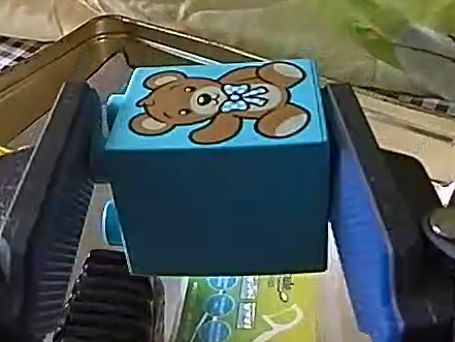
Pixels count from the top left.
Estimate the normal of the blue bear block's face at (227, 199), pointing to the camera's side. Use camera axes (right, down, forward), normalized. (-0.05, 0.69, -0.73)
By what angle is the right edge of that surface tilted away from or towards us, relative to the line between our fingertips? towards us by 5°
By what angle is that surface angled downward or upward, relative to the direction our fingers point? downward by 7°
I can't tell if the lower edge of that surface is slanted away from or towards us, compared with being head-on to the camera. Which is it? away from us
